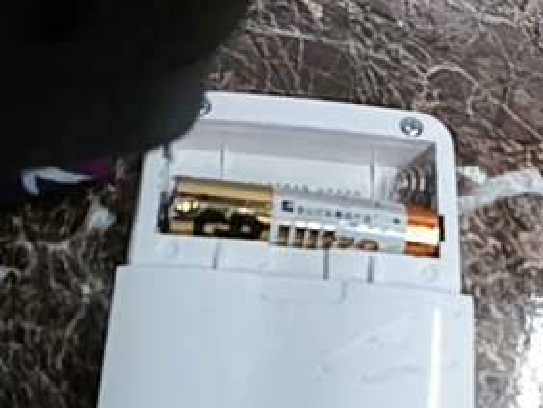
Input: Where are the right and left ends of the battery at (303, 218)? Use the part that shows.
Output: (442, 237) and (163, 204)
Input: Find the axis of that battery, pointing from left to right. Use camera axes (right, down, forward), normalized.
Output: (0.99, 0.11, -0.01)
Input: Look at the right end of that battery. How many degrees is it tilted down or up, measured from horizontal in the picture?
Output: Down by 7 degrees.
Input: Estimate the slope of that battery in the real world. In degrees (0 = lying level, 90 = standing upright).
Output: 1 degree.
